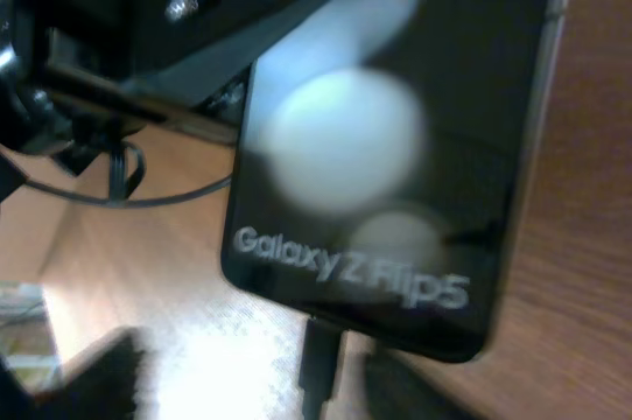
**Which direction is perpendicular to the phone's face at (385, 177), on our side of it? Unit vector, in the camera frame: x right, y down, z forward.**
(-0.40, -0.04, -0.92)

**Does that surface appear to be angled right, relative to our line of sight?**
No.

